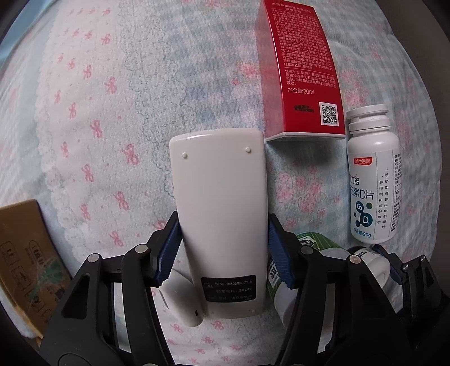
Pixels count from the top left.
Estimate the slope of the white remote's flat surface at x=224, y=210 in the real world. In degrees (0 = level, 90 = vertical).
5 degrees.

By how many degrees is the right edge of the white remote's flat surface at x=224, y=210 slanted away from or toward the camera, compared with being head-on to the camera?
Toward by 1 degree.

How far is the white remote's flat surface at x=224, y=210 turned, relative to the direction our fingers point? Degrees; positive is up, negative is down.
9

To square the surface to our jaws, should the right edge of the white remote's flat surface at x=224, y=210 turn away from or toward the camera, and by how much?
Turn it away from the camera by 2 degrees.

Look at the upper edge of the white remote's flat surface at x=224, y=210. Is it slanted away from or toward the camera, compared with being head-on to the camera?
Toward.

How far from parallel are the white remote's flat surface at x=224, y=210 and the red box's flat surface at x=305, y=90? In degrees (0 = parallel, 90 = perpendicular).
1 degree.

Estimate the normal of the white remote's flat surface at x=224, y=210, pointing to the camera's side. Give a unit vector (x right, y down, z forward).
[-0.02, 0.15, -0.99]

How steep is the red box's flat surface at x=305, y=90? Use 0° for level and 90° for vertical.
4 degrees.

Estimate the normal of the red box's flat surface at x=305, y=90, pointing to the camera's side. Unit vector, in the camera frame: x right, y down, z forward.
[0.00, 0.15, -0.99]

